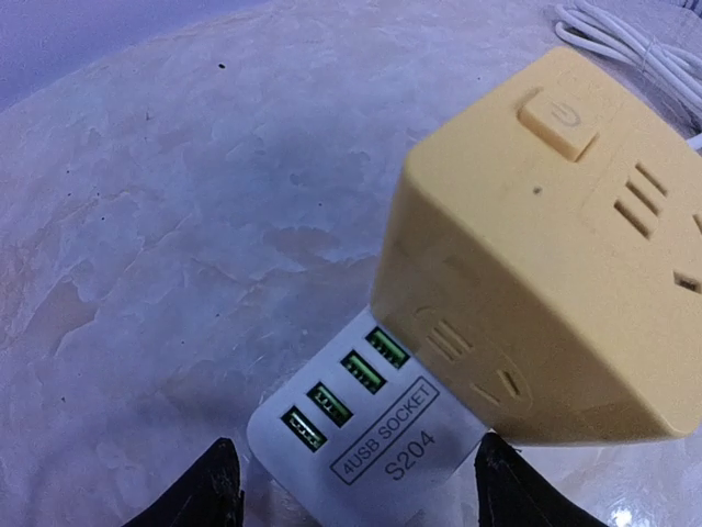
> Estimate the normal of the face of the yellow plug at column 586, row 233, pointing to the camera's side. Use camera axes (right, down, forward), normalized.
x=-0.03, y=-0.35, z=-0.93
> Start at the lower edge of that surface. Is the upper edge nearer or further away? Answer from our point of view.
Further away
